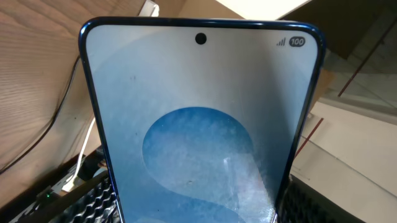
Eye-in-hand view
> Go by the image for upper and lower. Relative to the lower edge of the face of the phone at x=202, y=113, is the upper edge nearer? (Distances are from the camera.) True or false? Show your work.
Normal (right, down, forward): [-0.02, 0.39, -0.92]
Result: true
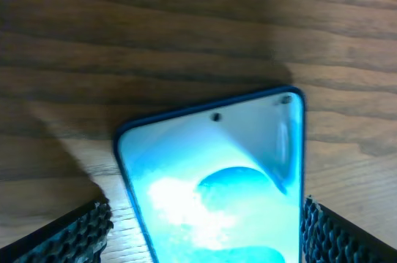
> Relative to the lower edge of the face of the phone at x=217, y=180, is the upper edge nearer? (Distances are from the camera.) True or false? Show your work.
Normal (right, down, forward): [0.24, 0.35, -0.90]
Result: true
